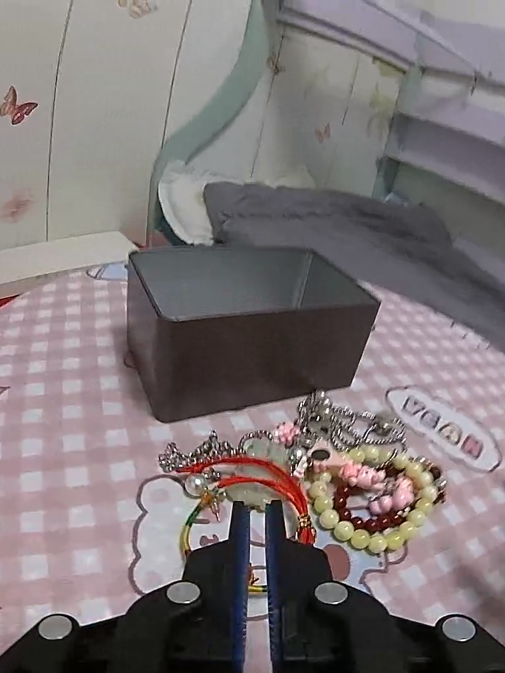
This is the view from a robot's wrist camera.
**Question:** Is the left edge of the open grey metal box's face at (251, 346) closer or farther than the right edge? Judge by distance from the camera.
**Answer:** closer

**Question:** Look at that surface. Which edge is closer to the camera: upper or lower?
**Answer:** upper

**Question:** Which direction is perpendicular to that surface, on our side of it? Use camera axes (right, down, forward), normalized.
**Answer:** x=0.42, y=0.53, z=-0.73

